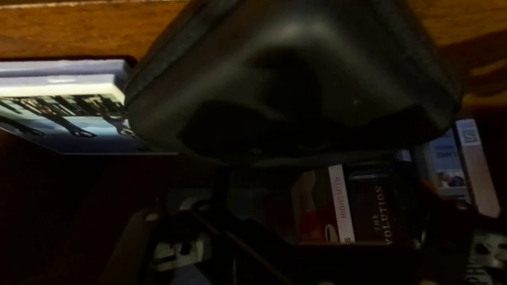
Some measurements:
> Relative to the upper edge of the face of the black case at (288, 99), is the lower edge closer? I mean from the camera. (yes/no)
No
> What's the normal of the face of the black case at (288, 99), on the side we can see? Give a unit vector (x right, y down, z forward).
(-0.04, 0.89, -0.45)
